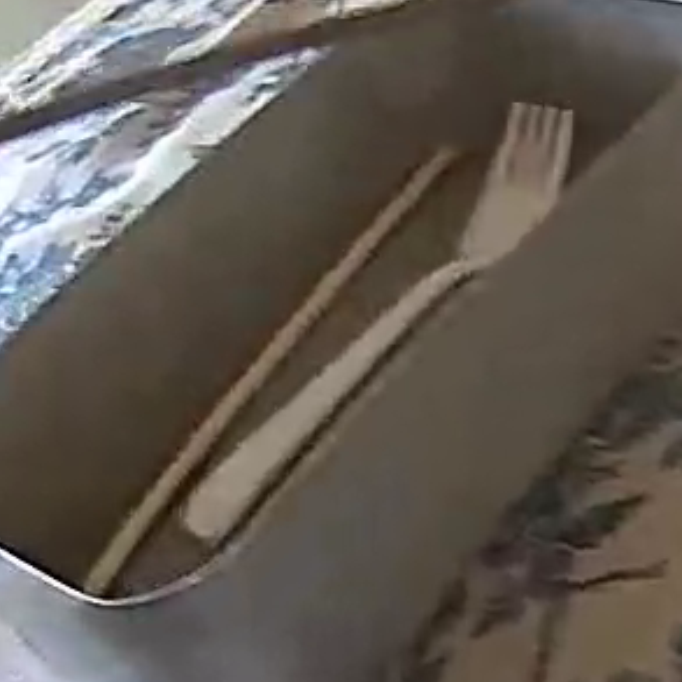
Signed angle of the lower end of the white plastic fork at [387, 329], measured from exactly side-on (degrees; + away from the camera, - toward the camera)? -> -26
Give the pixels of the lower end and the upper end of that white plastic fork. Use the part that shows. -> [197, 536] and [590, 132]
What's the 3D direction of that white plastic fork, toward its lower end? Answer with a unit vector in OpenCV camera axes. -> (-0.65, 0.64, -0.40)
